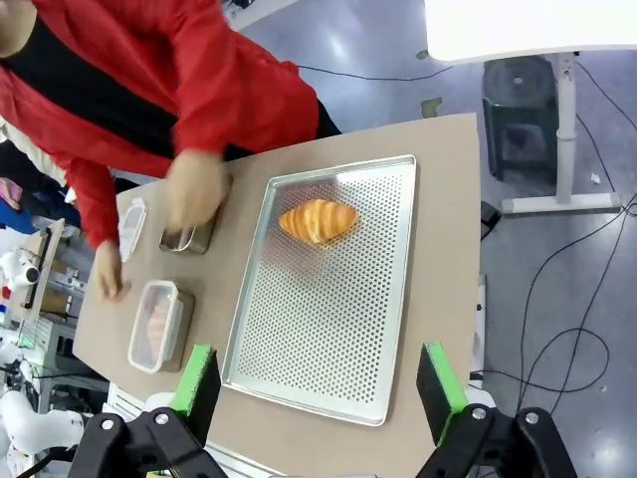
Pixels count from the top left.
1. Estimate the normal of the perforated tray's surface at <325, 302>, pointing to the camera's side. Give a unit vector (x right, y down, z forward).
x=-0.52, y=-0.38, z=-0.76
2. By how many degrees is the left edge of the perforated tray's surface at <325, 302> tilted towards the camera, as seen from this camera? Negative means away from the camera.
-31
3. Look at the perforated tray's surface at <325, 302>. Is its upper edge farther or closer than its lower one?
farther
